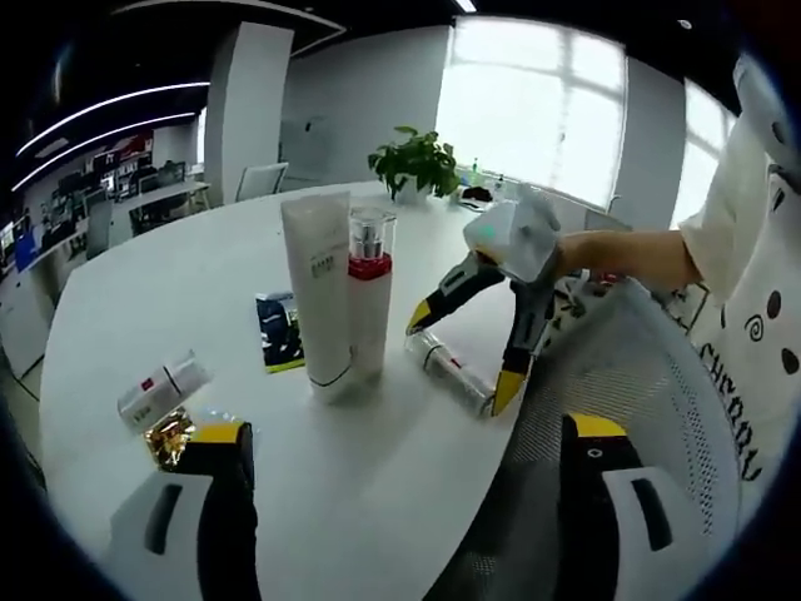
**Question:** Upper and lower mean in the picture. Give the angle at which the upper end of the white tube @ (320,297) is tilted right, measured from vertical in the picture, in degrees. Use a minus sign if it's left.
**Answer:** -6

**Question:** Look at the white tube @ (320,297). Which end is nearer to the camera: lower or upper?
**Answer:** the upper end

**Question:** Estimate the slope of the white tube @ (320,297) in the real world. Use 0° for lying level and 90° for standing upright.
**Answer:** 87 degrees

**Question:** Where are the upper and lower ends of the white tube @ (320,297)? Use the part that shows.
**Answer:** (314,194) and (334,400)

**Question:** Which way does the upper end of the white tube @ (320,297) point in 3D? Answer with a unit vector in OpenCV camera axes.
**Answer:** (0.07, -0.86, -0.51)

